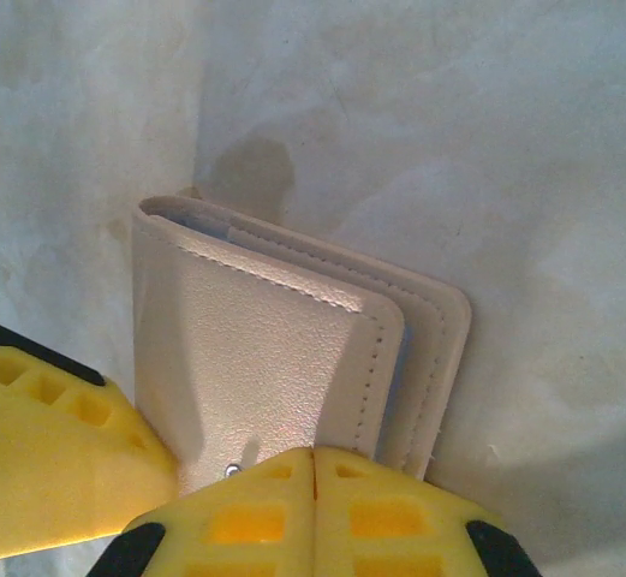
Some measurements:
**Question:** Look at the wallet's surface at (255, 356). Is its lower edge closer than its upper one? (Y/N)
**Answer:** N

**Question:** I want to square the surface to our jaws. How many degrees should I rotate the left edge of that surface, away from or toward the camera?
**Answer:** turn it 32 degrees toward the camera

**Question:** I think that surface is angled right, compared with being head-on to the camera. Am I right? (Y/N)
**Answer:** N

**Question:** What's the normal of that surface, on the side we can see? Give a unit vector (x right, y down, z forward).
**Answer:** x=-0.52, y=0.21, z=-0.83

